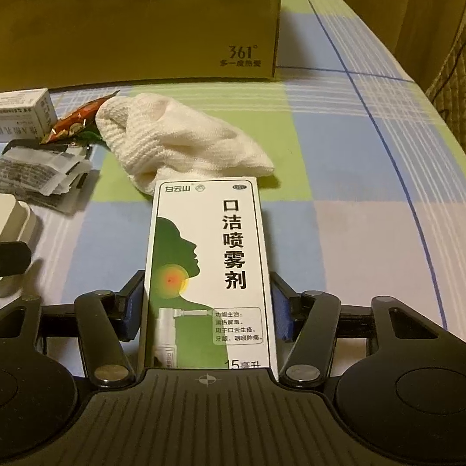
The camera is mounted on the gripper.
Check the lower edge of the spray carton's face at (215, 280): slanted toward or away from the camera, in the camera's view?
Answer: toward the camera
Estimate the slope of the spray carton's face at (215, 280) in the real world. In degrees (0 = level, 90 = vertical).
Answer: 1°
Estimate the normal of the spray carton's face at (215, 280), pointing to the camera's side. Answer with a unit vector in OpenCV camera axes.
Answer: x=0.01, y=-0.54, z=-0.84
